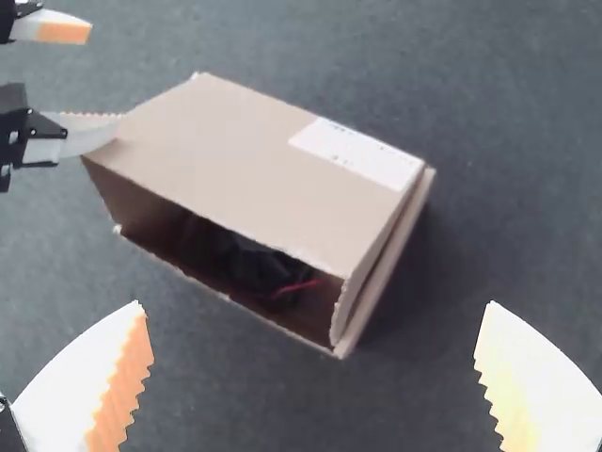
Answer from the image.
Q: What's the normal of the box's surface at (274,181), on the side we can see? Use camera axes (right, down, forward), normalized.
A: (0.11, -0.71, -0.69)
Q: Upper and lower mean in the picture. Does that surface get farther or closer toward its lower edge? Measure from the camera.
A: closer
